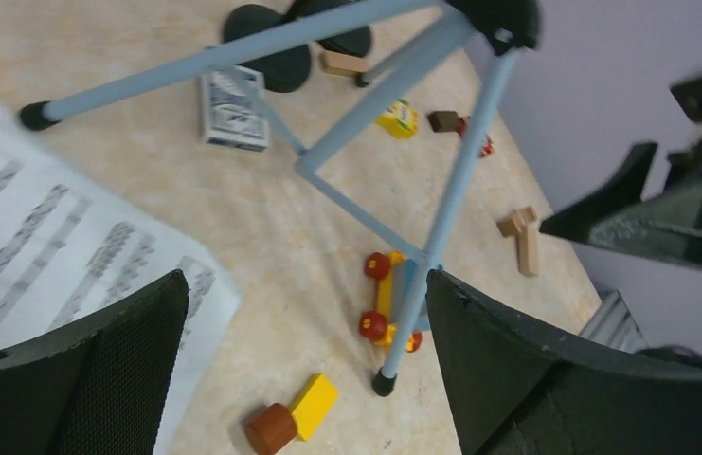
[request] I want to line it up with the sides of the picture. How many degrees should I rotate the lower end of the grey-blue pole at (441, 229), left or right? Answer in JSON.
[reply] {"turn": "right", "degrees": 20}
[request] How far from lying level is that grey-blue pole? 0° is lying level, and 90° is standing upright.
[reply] 51 deg
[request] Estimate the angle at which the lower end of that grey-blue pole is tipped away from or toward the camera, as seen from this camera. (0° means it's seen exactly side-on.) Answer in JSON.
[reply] {"direction": "away", "degrees": 33}
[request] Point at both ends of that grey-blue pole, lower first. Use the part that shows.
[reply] (379, 394) and (507, 49)
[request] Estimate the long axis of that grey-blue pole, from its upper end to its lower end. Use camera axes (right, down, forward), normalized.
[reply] x=-0.19, y=0.84, z=0.51
